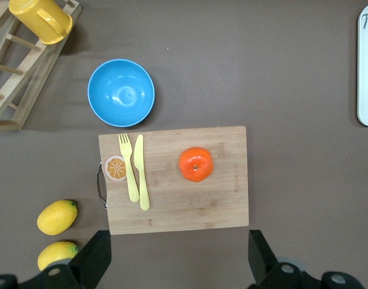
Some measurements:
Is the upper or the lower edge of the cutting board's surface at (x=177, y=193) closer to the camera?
Upper.
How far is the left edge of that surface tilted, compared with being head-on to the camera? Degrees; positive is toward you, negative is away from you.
-3
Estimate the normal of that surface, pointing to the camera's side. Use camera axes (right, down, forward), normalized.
[-0.03, 0.11, -0.99]
